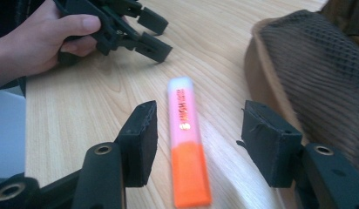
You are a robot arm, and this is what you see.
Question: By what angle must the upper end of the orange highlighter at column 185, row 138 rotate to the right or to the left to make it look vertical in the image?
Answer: turn it 6° right

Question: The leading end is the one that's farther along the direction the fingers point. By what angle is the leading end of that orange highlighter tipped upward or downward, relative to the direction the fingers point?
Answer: 29° up

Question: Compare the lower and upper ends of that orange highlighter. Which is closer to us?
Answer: lower

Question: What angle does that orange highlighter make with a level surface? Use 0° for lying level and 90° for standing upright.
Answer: 0°

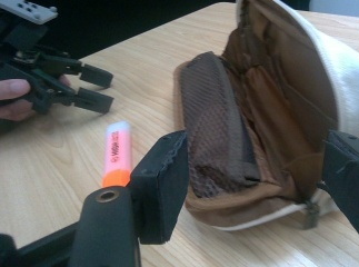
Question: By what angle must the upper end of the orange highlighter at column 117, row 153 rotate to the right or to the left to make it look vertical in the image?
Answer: turn it 3° left

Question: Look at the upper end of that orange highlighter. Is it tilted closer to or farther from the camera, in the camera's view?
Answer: farther

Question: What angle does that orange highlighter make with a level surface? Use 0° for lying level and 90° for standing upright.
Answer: 1°

